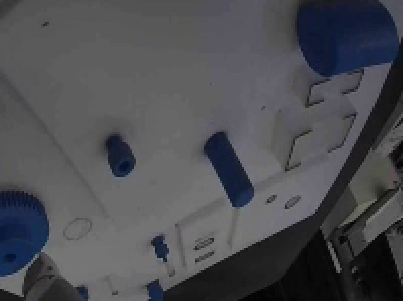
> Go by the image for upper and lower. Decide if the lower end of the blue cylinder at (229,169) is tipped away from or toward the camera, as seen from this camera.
Toward
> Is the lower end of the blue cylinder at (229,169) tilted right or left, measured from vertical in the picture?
Right
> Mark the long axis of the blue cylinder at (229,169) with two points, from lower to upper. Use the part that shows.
(246,204) and (211,136)
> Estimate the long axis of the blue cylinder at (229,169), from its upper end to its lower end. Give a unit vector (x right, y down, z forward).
(0.48, 0.75, -0.46)
